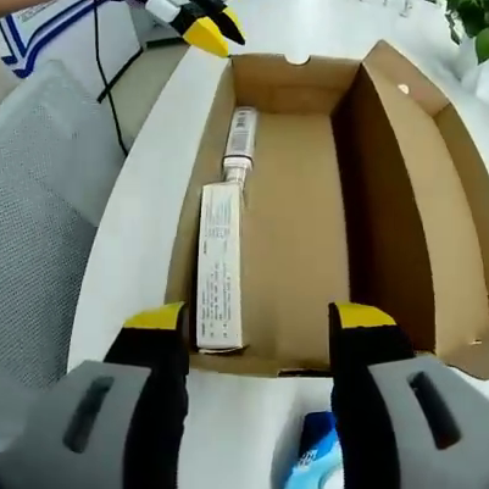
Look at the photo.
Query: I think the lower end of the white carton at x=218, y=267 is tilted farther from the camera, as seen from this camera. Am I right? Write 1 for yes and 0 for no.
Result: 0
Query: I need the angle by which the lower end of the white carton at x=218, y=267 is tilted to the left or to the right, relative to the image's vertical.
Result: 2 deg right.
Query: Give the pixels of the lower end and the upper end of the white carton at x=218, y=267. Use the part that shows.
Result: x=222, y=351 and x=217, y=183
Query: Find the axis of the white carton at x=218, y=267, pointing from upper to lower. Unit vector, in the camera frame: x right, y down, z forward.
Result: x=0.06, y=0.93, z=-0.37
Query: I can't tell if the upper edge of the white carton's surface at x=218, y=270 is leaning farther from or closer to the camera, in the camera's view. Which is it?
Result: Farther.
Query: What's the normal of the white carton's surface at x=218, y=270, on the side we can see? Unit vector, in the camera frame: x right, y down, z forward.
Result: x=-0.04, y=-0.37, z=-0.93
